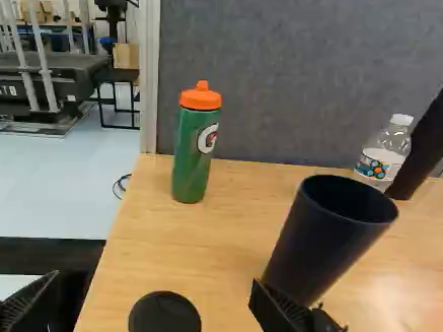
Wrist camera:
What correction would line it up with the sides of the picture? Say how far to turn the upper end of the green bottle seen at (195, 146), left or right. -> turn it left by 8 degrees
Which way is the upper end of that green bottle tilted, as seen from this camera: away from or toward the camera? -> toward the camera
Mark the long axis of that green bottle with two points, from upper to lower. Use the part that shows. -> (204, 80) and (187, 203)
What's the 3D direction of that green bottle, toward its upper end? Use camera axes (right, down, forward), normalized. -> x=0.17, y=-0.89, z=-0.43
